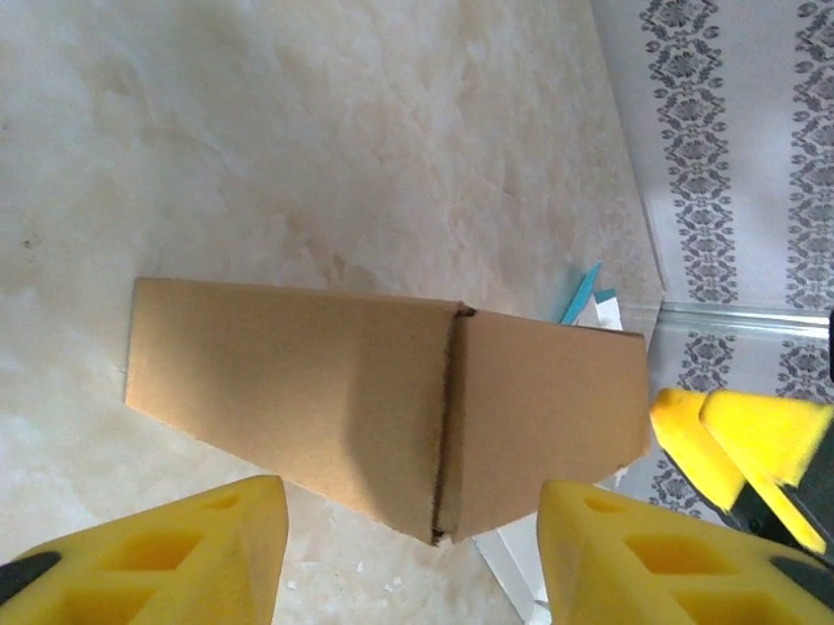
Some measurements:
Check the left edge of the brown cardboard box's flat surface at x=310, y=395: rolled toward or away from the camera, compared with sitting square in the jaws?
Away from the camera
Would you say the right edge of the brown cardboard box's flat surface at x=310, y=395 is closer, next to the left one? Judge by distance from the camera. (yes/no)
Yes
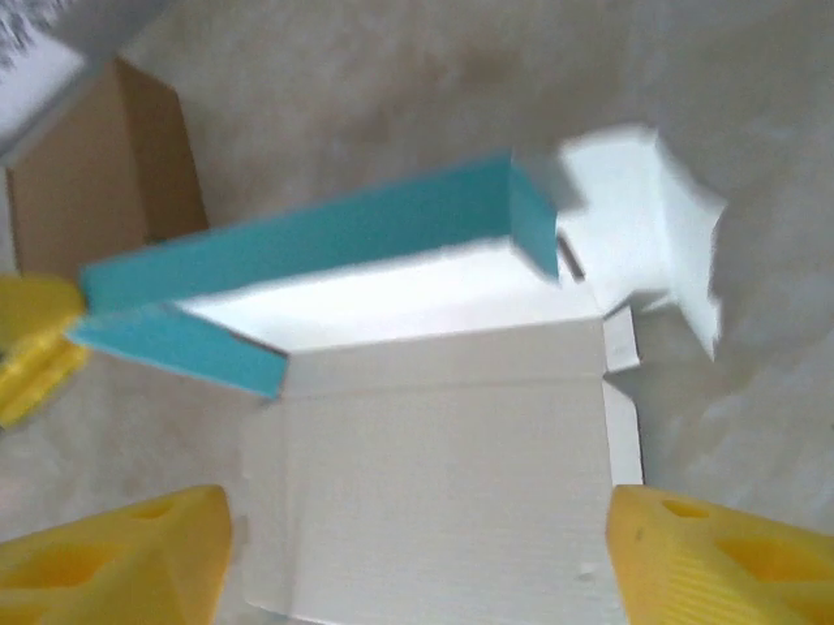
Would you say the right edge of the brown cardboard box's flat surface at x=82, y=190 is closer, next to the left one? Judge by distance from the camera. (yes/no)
Yes
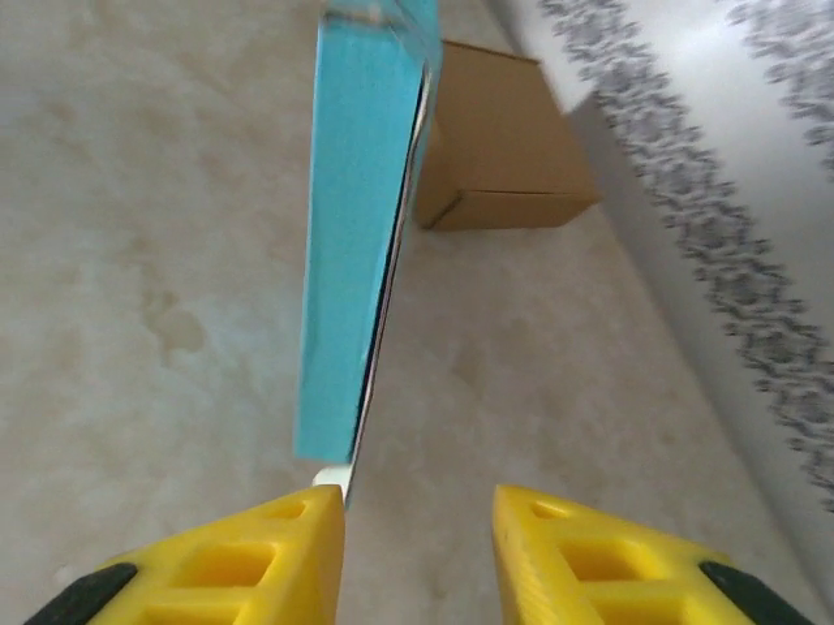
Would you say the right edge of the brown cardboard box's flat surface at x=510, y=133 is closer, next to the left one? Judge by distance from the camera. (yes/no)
No
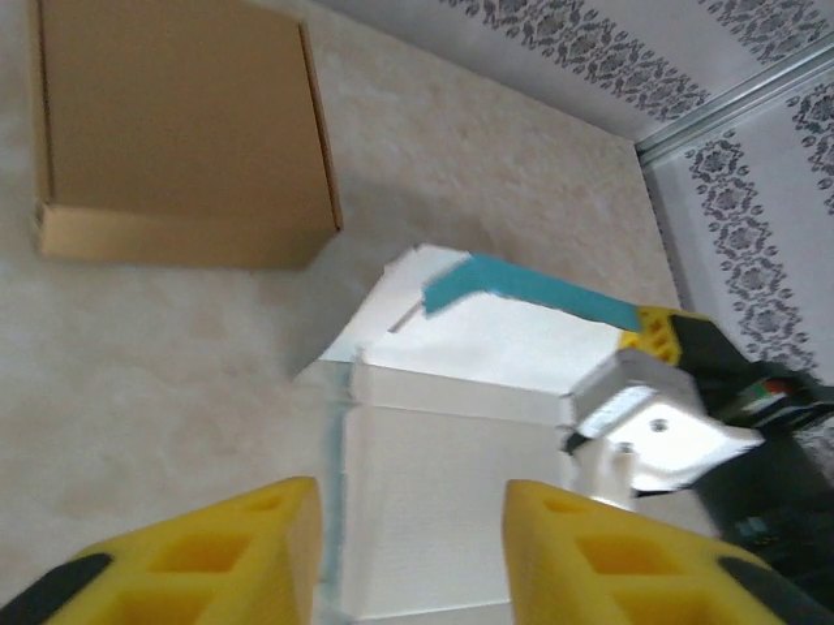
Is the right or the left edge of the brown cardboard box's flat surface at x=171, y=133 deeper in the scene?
The right edge
